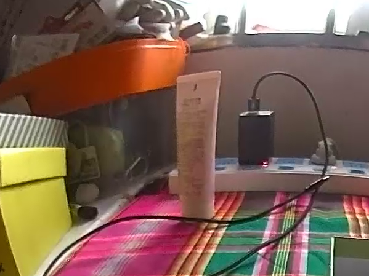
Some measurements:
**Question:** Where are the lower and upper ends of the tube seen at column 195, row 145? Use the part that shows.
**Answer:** column 195, row 220 and column 200, row 71

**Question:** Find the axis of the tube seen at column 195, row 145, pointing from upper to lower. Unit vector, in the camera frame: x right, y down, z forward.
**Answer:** x=0.03, y=1.00, z=0.08

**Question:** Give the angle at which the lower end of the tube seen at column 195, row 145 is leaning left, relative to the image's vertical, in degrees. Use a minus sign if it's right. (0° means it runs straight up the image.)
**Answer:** 2

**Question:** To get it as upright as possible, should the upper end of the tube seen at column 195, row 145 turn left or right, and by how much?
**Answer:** turn it 3° left

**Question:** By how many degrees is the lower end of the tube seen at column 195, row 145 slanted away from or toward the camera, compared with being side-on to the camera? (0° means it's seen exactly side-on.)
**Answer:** 6° away from the camera

